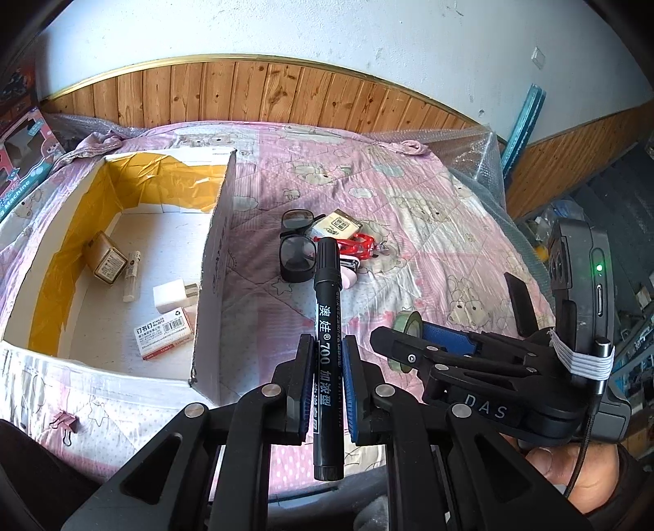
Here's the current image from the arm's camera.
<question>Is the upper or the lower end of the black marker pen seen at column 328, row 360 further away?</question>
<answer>Upper</answer>
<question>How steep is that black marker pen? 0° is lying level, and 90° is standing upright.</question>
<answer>5°</answer>
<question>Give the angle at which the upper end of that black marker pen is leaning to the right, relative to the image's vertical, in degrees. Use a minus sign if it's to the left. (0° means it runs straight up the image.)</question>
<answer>0</answer>
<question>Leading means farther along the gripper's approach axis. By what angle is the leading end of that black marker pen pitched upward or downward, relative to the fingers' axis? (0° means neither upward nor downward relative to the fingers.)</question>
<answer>Up by 42°</answer>
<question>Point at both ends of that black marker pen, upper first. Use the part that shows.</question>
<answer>column 328, row 237 and column 328, row 481</answer>
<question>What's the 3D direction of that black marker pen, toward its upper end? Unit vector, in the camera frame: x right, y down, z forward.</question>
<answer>x=0.00, y=-0.82, z=0.57</answer>
